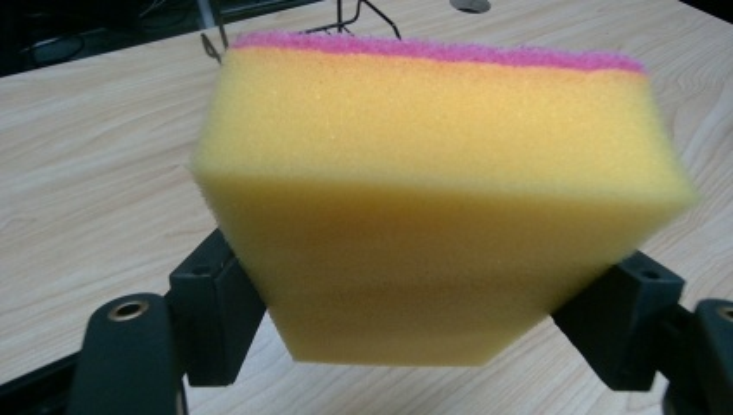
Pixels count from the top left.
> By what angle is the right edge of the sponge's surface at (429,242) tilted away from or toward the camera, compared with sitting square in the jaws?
1 degree toward the camera.
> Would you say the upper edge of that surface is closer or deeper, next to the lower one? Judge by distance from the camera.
Closer.
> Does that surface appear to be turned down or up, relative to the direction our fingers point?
Down.
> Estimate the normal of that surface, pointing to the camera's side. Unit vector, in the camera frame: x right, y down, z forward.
(-0.03, 0.83, -0.56)
